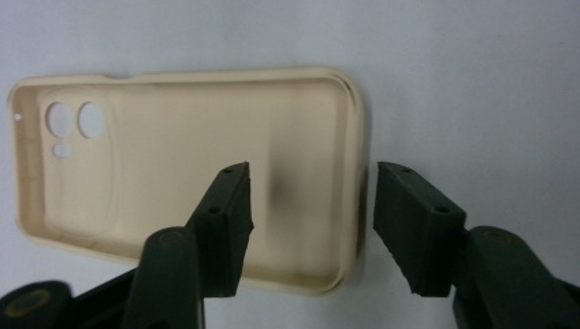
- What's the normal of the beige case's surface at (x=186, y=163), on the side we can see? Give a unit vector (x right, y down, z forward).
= x=-0.29, y=0.10, z=-0.95
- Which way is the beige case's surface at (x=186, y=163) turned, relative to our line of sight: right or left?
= Left.
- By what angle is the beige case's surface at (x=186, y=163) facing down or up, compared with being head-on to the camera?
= 7° down.
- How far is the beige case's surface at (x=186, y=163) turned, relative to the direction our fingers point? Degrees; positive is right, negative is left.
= -17
